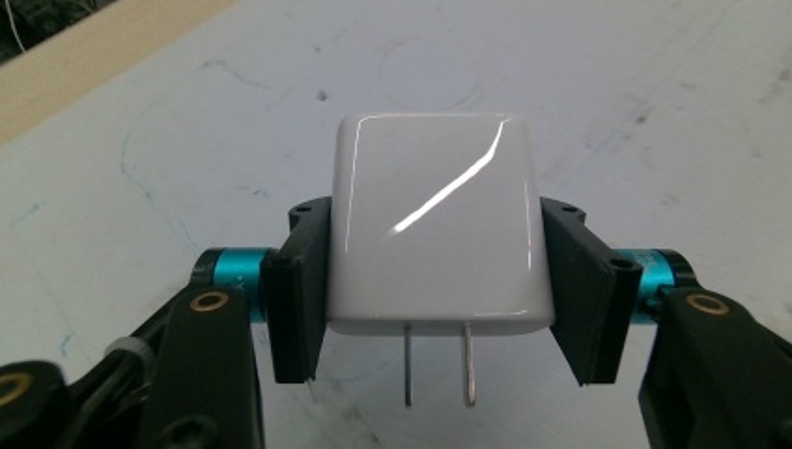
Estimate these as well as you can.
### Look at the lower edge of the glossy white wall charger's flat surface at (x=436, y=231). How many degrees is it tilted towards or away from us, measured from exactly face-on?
19° towards

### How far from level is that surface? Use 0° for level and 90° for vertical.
6°

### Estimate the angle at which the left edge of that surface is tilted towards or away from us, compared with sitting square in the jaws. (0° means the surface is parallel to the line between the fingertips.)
2° away

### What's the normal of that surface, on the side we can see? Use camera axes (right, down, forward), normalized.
(-0.03, -0.35, -0.94)

